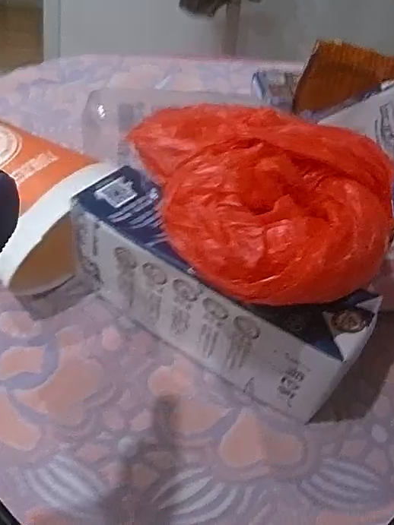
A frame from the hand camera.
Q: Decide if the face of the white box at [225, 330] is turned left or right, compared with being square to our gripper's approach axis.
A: Left.
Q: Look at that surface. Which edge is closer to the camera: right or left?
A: Right.
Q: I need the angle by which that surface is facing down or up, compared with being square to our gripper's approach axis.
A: 0°.
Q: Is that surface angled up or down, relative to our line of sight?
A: Down.
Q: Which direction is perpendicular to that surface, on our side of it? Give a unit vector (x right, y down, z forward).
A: [-0.60, 0.53, -0.59]
